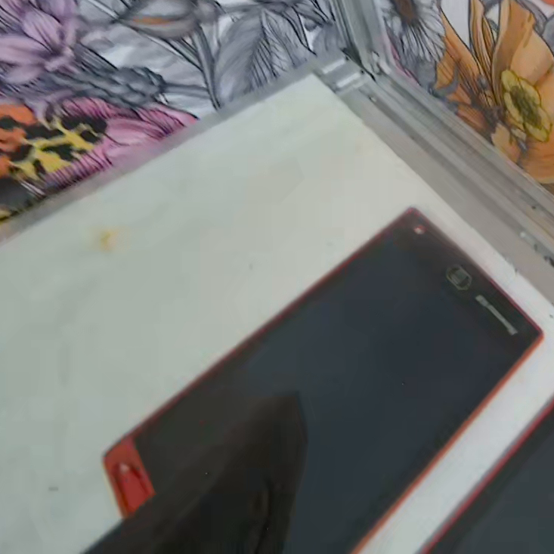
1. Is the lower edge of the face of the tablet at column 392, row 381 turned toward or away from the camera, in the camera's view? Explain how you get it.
Normal (right, down, forward): (-0.35, -0.48, -0.80)
Result: toward the camera
